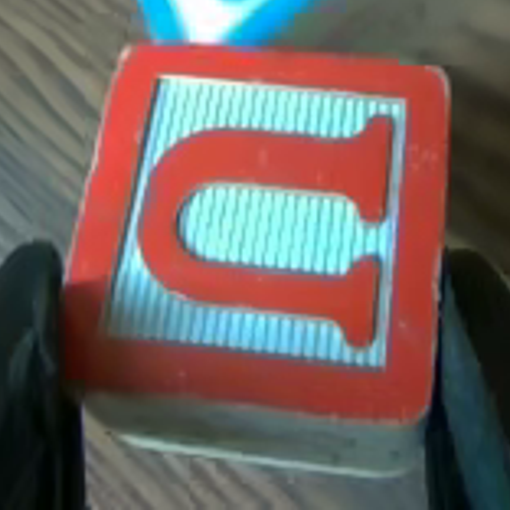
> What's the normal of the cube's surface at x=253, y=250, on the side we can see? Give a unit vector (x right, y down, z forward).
(-0.15, -0.31, -0.94)
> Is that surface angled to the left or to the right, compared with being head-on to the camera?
left
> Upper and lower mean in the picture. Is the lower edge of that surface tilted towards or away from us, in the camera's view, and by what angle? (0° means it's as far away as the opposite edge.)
19° towards
